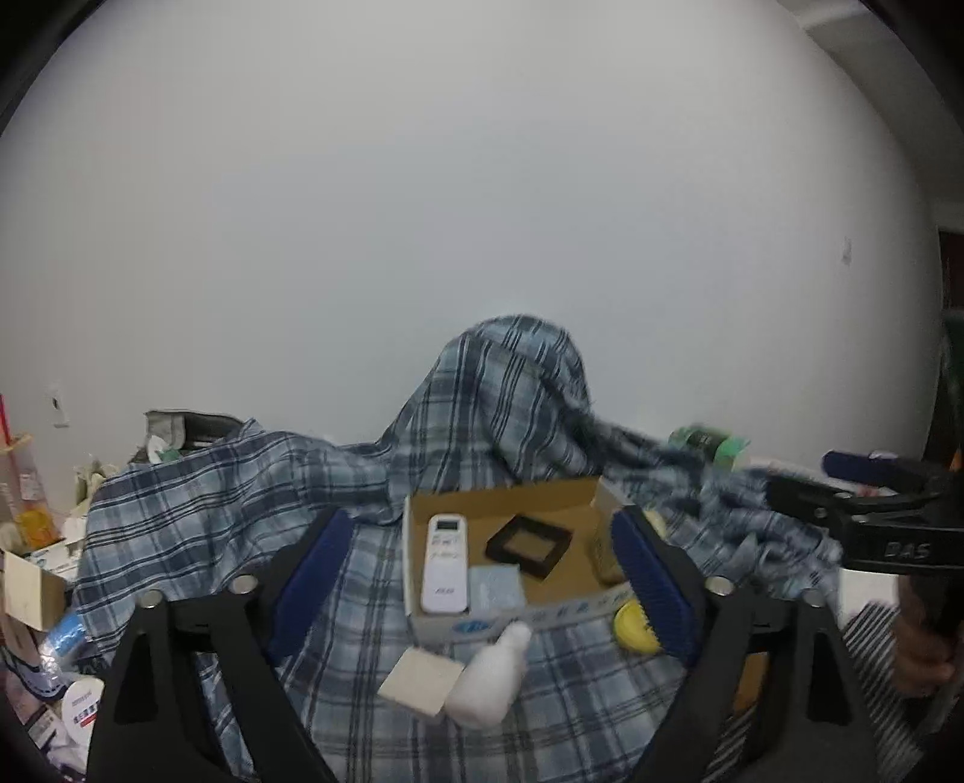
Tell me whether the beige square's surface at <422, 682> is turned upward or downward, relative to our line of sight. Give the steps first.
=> Normal (right, down, forward): x=0.01, y=-0.97, z=-0.24
Result: up
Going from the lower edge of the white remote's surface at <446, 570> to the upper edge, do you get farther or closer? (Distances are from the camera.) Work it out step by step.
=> Normal (right, down, forward): x=-0.03, y=-0.96, z=-0.28
Result: farther
